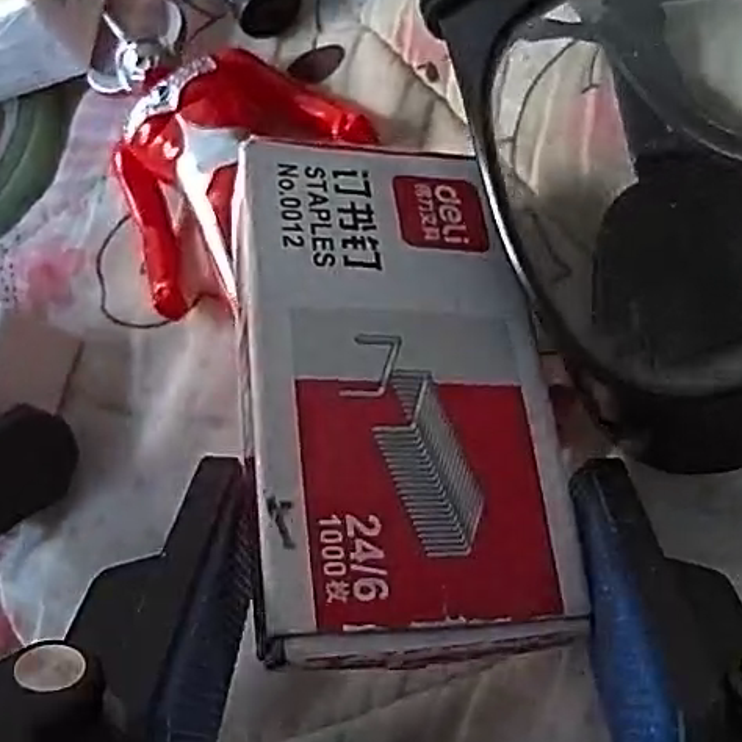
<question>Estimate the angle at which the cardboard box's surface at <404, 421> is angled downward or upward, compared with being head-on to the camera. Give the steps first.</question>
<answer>Normal (right, down, forward): (0.00, -0.48, -0.88)
Result: up by 26°</answer>
